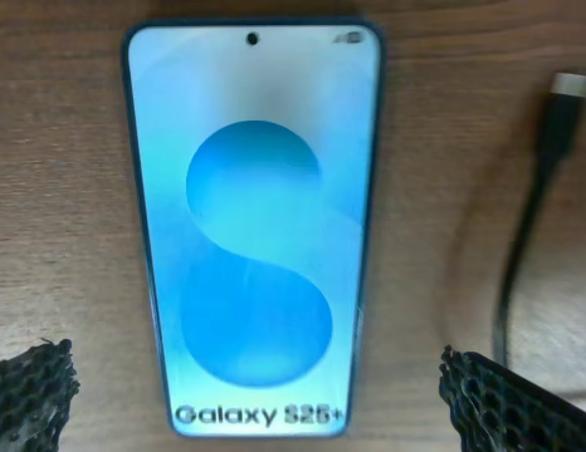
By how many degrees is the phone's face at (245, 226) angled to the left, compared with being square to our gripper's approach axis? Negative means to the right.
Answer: 0
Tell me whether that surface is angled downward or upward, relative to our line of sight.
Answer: Downward
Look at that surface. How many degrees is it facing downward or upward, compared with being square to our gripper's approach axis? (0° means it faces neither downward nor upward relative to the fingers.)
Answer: Upward by 5 deg
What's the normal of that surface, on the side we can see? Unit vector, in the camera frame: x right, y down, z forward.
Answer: [0.06, 0.36, -0.93]
